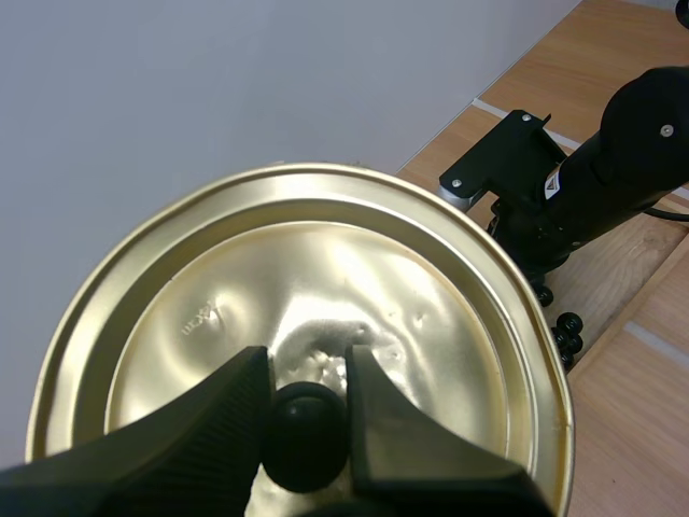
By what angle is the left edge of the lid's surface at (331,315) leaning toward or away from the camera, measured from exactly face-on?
Away from the camera by 2°.
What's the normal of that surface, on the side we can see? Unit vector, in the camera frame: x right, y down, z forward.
x=-0.01, y=-0.18, z=-0.98
